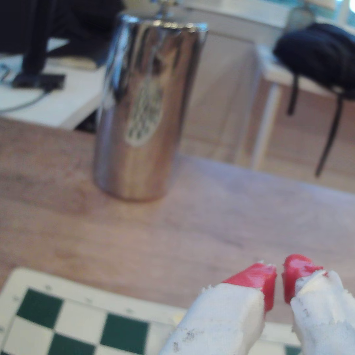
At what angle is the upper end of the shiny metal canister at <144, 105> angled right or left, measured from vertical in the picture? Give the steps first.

Ends: upper <166, 15>; lower <128, 199>
Result: Right by 12°

